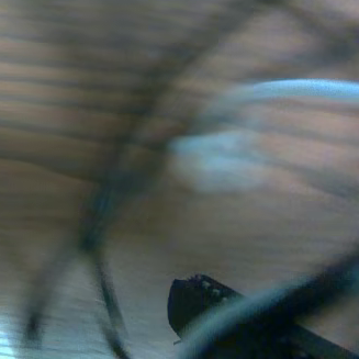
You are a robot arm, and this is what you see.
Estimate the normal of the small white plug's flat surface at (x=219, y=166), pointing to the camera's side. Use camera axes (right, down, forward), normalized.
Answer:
[0.34, -0.14, -0.93]
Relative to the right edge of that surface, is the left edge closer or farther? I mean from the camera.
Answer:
closer
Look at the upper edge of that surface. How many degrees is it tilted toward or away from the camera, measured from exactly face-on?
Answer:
11° away
